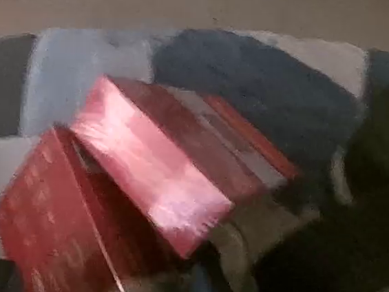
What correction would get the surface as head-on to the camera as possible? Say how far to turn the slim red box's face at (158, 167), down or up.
Turn it down by 9 degrees
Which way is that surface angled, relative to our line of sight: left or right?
Left
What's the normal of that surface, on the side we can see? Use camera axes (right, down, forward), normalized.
x=-0.26, y=-0.19, z=-0.95
